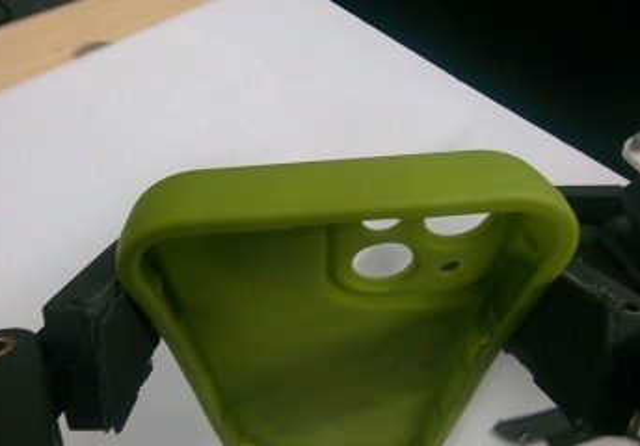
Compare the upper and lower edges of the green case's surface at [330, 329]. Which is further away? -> The lower edge.
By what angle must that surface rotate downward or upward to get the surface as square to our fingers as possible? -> Turn it upward by 19°.
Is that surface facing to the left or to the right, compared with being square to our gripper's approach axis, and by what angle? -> To the right by 4°.
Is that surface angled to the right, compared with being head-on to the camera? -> Yep.
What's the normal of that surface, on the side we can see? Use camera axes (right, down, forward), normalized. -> [0.12, 0.61, -0.78]
